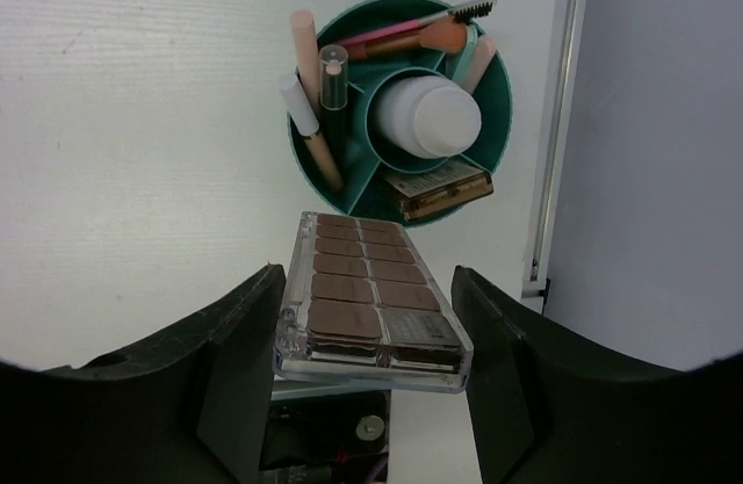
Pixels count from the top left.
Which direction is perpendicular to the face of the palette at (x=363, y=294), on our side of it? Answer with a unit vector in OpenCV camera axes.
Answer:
[0.12, -0.94, -0.33]
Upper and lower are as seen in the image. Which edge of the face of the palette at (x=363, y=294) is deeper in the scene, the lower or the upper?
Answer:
the upper edge
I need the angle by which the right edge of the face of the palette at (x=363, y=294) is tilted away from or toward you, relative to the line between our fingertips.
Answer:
8° away from me
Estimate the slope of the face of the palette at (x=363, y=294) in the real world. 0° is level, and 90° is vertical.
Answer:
90°
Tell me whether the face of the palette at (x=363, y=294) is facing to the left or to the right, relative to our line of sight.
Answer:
to the right
